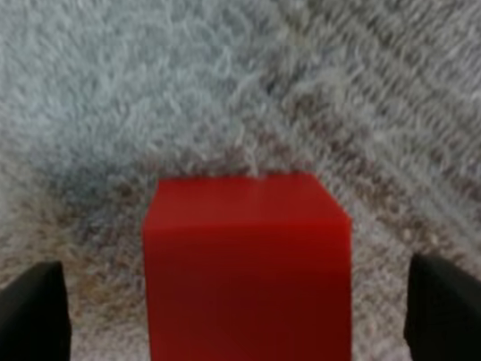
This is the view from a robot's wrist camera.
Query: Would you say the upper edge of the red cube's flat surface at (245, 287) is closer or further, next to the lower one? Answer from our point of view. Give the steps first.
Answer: Normal (right, down, forward): [0.08, 0.23, -0.97]
Result: Closer
